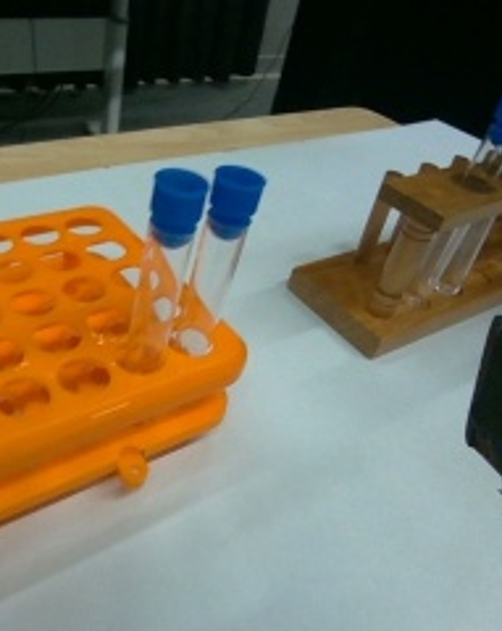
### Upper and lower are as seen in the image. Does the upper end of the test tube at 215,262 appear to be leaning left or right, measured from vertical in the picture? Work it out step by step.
Ends: upper 245,167; lower 186,353
Result: right

